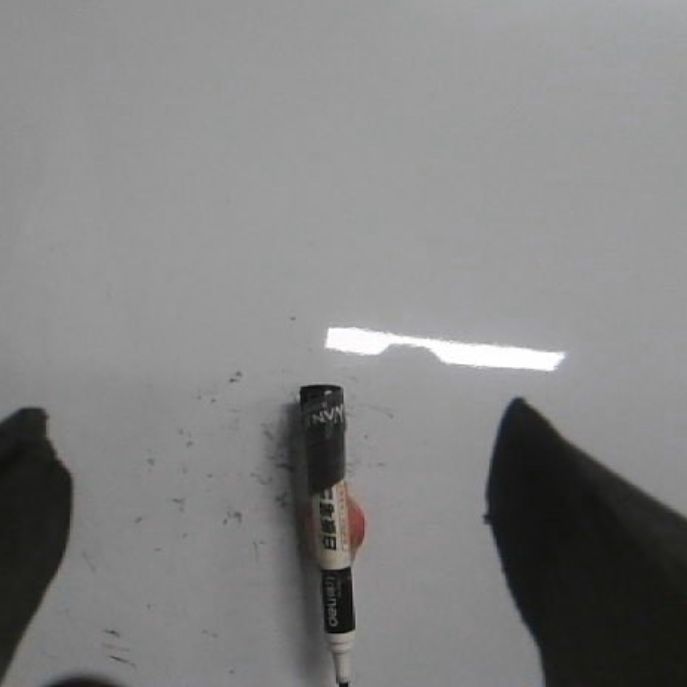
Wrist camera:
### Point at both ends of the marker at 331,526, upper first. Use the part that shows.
321,385 and 343,686

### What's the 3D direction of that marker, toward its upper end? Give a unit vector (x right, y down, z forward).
(-0.08, -0.99, 0.08)

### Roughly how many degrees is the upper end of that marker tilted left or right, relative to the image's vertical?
4° left

